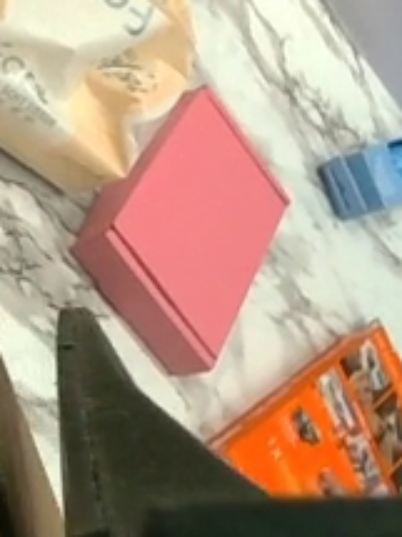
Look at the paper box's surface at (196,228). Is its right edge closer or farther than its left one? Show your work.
Normal (right, down, forward): [0.76, -0.27, -0.59]
Result: Farther
